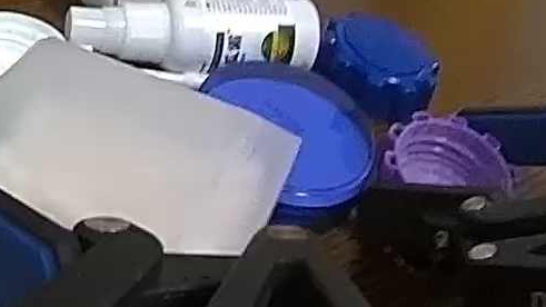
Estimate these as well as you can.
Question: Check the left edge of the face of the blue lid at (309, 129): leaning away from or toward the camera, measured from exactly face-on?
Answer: Toward.

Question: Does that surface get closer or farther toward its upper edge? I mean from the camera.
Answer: Farther.

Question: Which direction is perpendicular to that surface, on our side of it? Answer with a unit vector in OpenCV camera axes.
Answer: (0.33, -0.74, -0.59)

